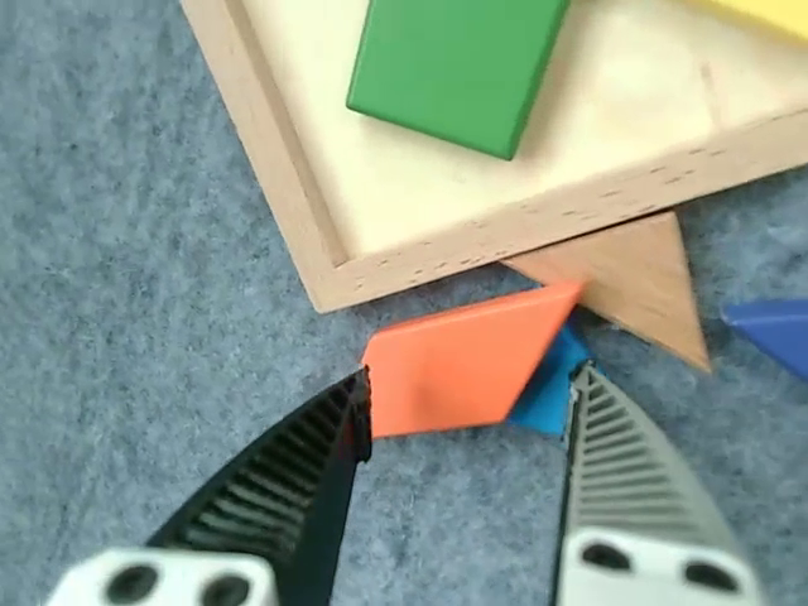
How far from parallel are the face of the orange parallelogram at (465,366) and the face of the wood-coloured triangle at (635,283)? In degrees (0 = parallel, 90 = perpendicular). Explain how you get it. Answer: Normal (right, down, forward): x=-0.48, y=0.16, z=-0.86
Other normal: x=-0.28, y=0.32, z=-0.90
Result: 15°
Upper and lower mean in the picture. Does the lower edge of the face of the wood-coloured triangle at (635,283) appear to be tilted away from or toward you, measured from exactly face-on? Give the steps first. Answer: Normal (right, down, forward): x=-0.28, y=0.32, z=-0.90
Result: away from me
